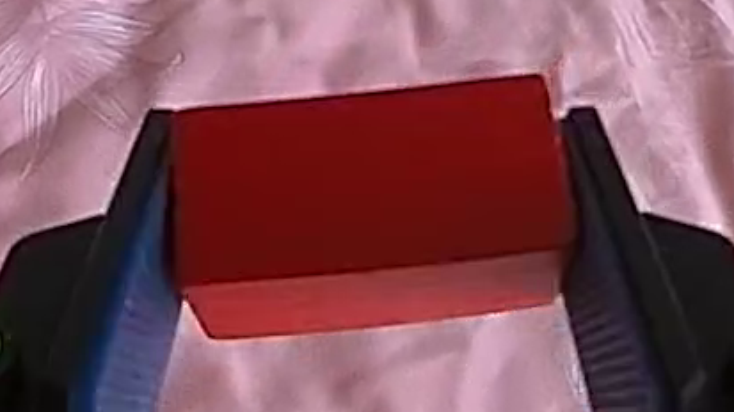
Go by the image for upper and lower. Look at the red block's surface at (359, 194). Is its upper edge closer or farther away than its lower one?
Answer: Farther away.
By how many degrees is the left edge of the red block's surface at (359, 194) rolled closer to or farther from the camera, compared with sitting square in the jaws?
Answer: Farther from the camera by 1°.
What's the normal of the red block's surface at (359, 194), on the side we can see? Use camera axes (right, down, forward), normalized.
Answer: (-0.02, -0.27, -0.96)
